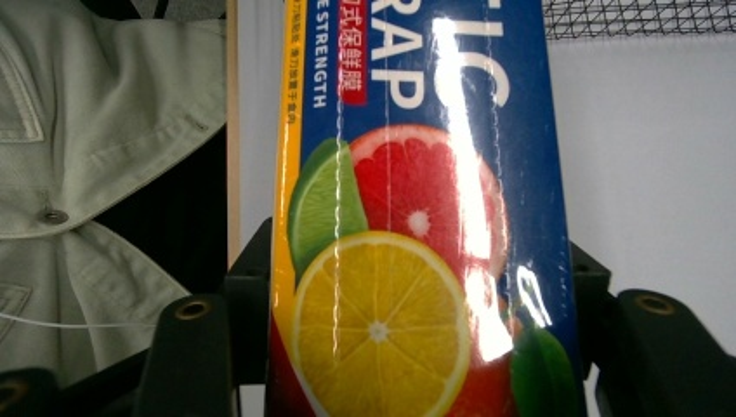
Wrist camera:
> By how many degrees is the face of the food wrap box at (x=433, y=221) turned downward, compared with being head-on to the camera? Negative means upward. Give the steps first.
Normal (right, down, forward): (-0.01, -0.23, -0.97)
Result: -11
